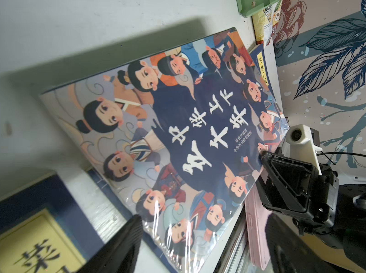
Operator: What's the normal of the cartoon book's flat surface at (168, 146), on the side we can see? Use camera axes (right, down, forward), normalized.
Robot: x=0.45, y=-0.18, z=-0.88
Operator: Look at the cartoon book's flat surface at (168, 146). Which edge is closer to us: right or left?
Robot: The left edge.
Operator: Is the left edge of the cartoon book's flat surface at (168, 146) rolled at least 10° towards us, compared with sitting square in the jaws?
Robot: Yep.
